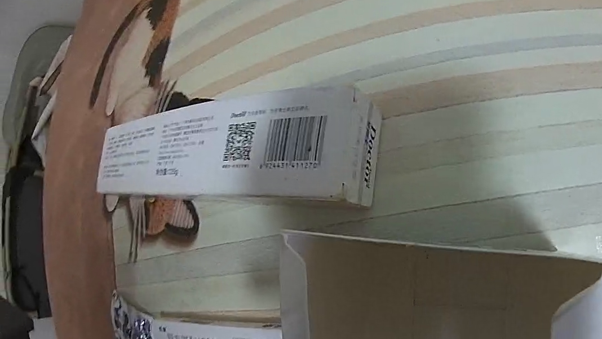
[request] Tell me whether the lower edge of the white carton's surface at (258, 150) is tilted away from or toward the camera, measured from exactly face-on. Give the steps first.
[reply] Normal (right, down, forward): (-0.48, -0.21, -0.85)
Result: Toward the camera.
